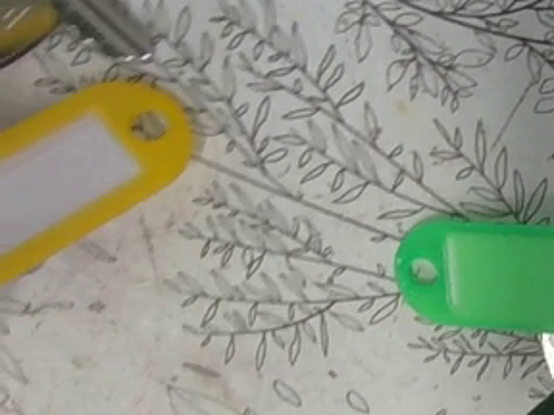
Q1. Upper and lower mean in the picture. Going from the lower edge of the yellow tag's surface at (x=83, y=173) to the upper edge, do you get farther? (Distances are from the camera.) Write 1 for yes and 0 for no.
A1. 1

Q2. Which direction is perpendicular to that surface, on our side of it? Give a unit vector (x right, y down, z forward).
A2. x=0.05, y=-0.17, z=-0.98

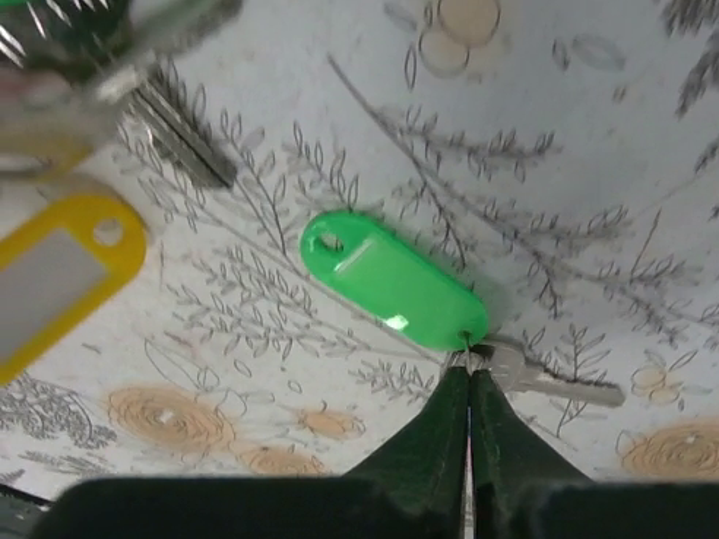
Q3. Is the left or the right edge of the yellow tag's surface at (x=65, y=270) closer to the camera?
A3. Left

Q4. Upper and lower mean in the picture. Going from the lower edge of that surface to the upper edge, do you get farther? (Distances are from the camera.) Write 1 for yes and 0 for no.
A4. 0

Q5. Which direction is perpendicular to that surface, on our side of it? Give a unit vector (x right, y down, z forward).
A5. x=0.61, y=0.28, z=-0.74

